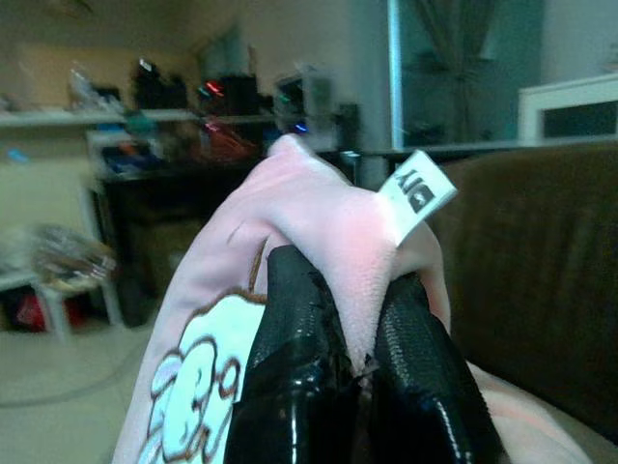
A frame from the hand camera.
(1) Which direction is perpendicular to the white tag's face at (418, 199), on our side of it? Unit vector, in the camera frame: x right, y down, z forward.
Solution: (-0.68, -0.43, -0.59)
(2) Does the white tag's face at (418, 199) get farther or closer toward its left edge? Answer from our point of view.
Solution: Farther
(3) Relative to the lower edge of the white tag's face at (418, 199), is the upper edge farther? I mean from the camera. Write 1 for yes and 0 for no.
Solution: 1
